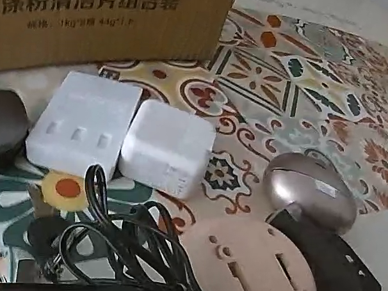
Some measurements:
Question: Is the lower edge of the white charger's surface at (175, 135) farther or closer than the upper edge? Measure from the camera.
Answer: closer

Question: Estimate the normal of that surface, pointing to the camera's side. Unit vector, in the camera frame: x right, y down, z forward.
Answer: [0.30, -0.69, -0.66]

